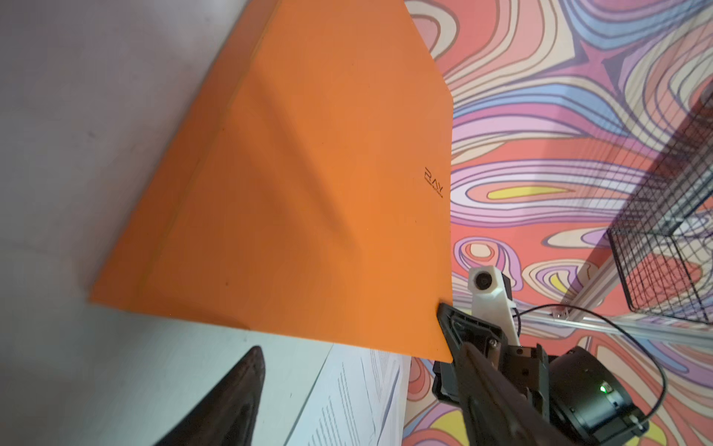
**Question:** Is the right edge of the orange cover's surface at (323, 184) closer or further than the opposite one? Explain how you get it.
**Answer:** Normal (right, down, forward): (0.74, -0.09, -0.66)
Result: Further.

